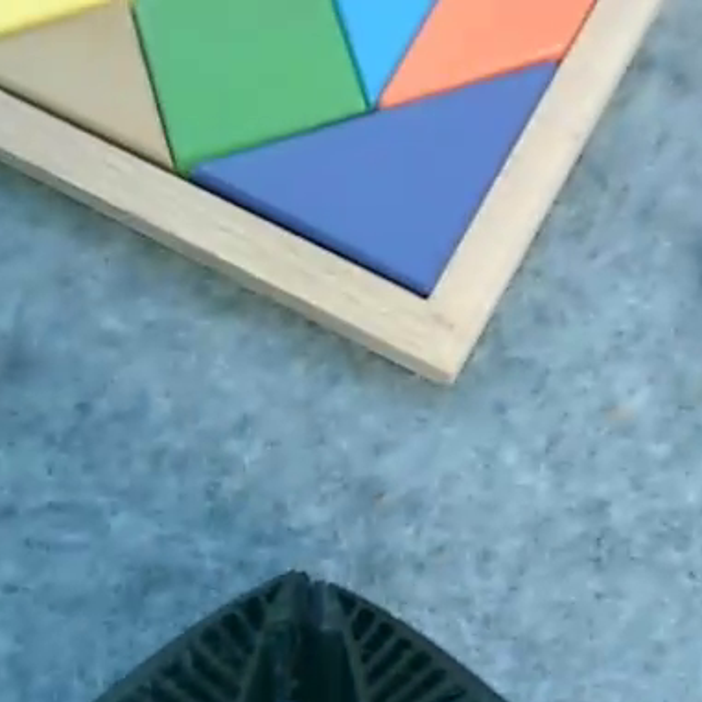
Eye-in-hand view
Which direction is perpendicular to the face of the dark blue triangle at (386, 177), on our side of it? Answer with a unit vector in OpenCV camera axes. [-0.08, -0.28, -0.96]
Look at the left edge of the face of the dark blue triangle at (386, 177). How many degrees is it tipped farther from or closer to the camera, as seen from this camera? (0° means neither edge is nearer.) 2 deg farther
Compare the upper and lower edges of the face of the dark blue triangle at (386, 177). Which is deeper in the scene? Upper
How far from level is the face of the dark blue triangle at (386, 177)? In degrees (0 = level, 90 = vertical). 1 deg
